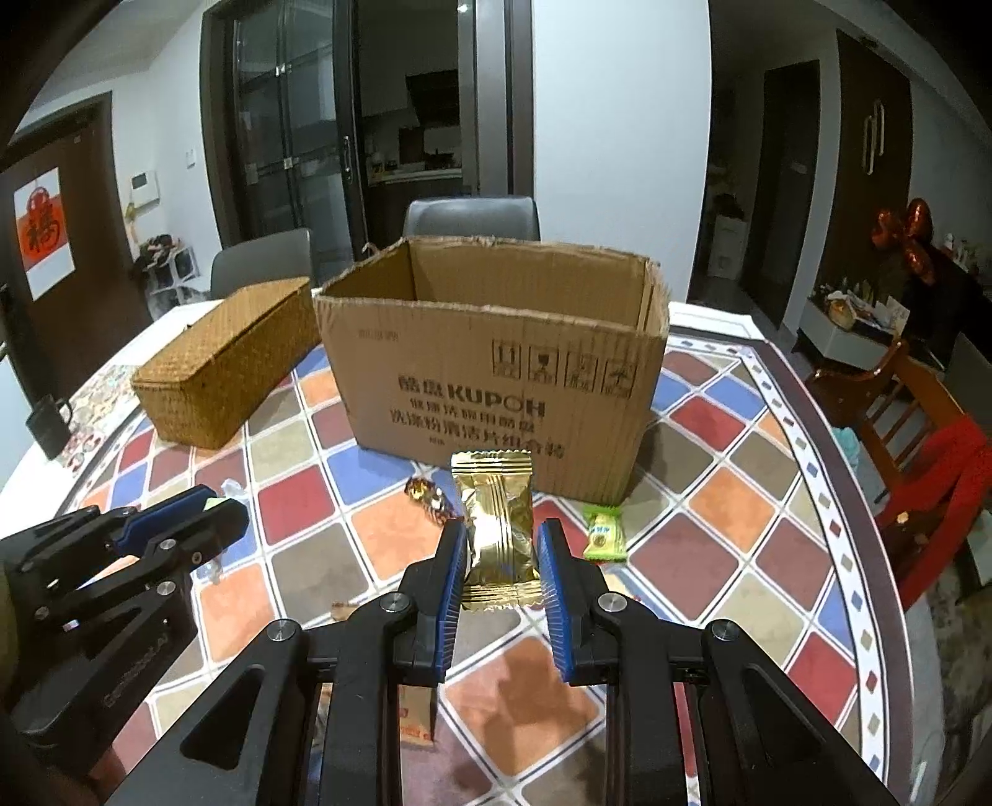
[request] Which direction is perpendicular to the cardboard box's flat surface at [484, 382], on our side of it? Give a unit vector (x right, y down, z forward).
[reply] (-0.32, 0.62, -0.72)
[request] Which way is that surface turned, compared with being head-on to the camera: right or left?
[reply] Left.
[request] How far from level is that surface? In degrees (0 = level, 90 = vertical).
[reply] 88°.
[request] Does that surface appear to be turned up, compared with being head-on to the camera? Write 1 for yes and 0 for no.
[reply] 0
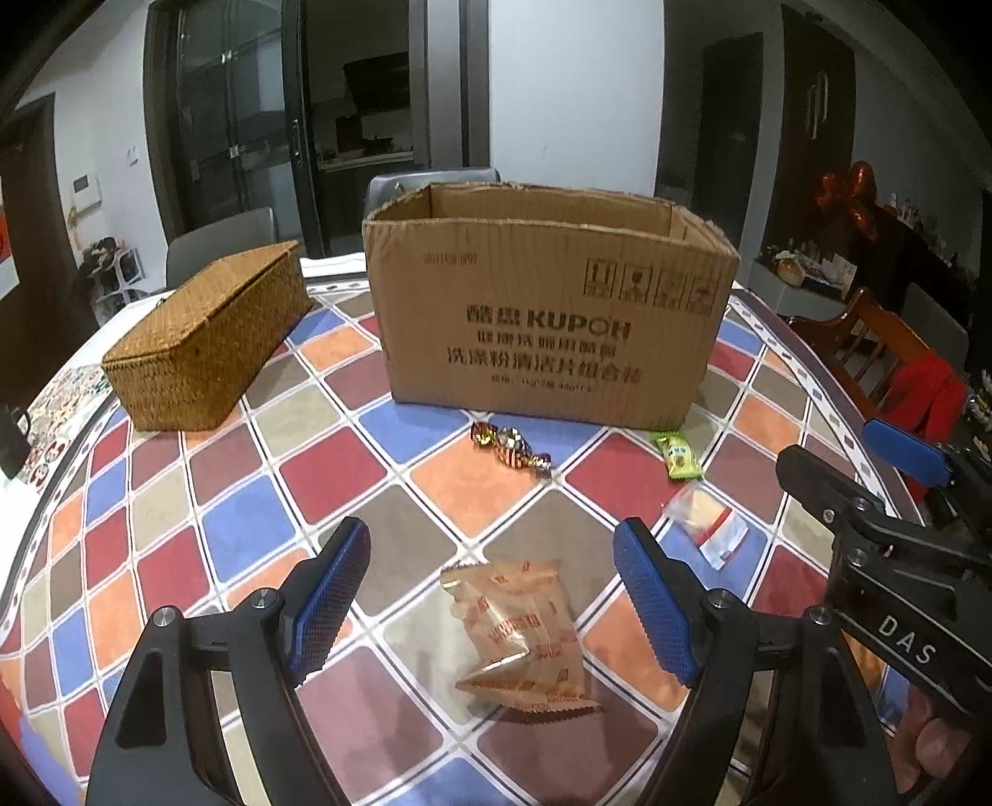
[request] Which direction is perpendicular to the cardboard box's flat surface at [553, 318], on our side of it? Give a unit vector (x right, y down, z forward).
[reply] (-0.16, 0.67, -0.72)
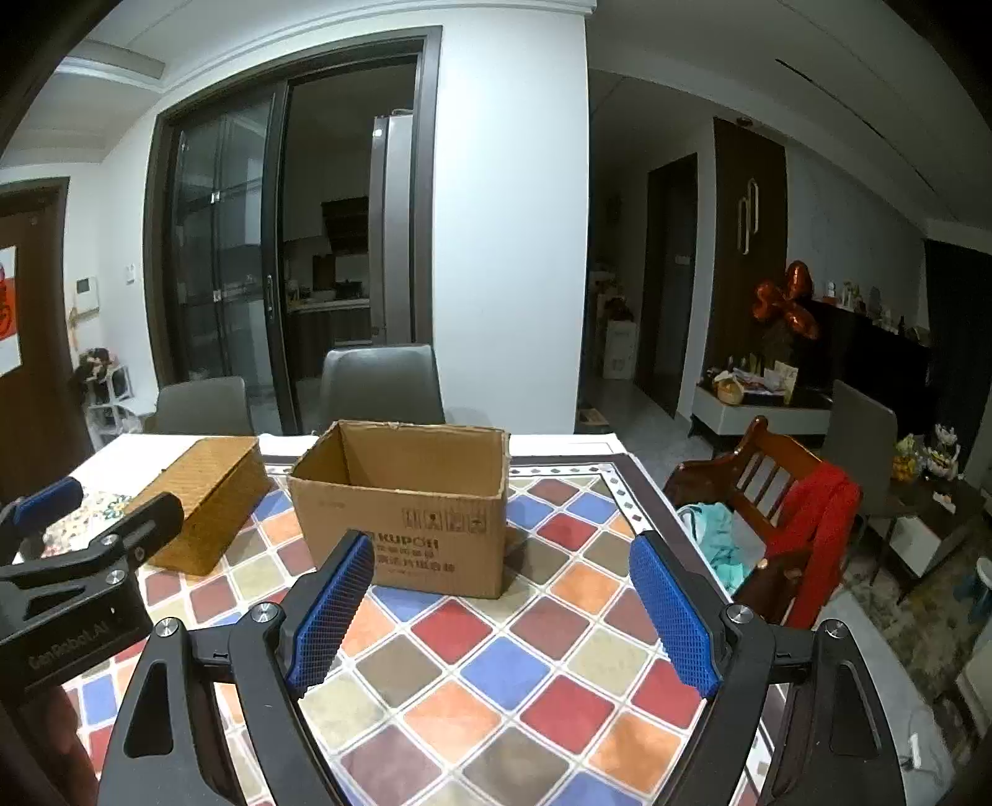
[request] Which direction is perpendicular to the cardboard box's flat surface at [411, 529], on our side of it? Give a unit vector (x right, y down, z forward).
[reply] (-0.09, 0.38, -0.92)
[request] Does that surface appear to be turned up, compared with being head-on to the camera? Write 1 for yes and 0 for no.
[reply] 0
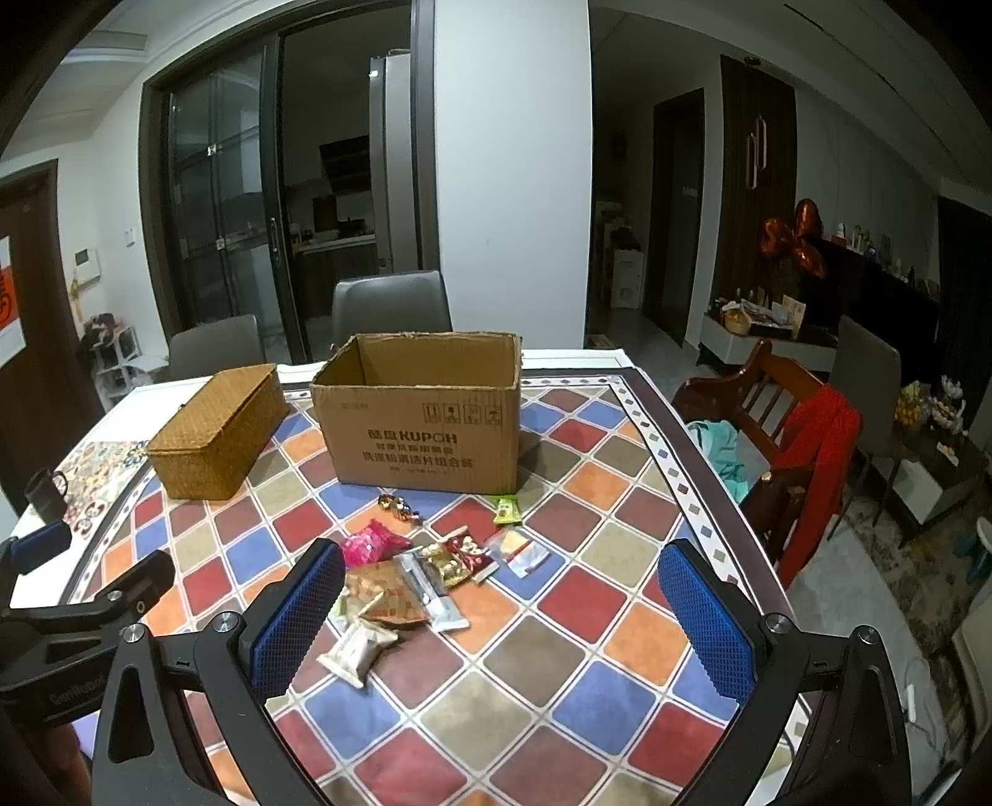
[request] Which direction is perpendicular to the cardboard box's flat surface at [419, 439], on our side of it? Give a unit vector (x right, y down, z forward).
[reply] (-0.10, 0.54, -0.83)
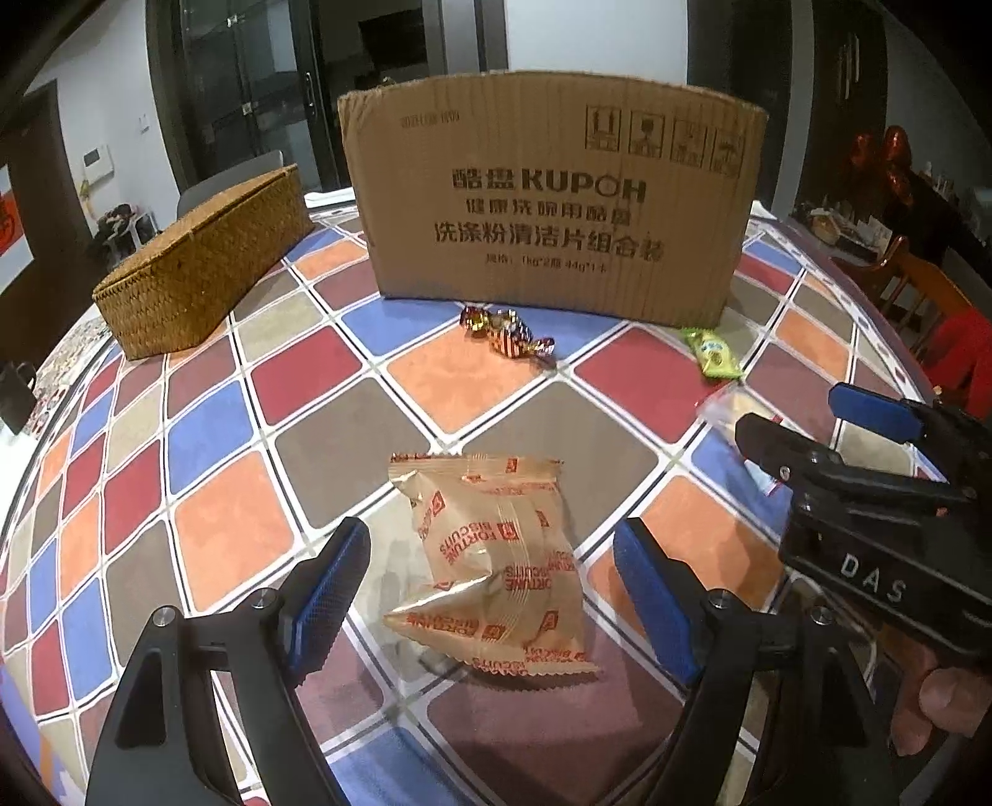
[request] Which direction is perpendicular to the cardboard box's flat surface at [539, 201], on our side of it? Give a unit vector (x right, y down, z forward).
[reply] (-0.22, 0.75, -0.62)
